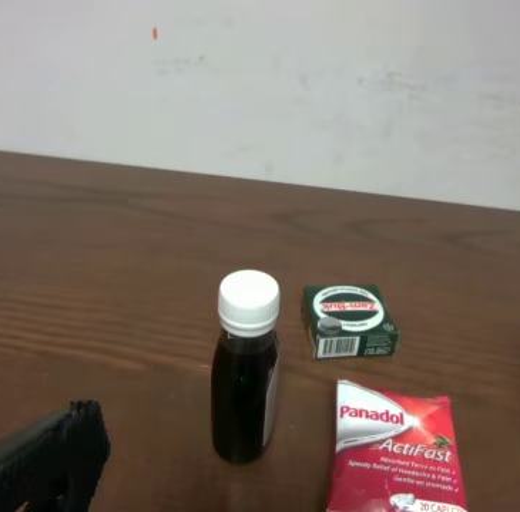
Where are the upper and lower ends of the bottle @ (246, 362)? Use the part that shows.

(251, 270) and (241, 462)

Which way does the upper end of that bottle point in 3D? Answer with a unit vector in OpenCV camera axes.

(0.06, -0.90, -0.43)

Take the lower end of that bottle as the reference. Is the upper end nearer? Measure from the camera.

yes

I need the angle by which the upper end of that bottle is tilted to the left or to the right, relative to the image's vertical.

right by 3 deg

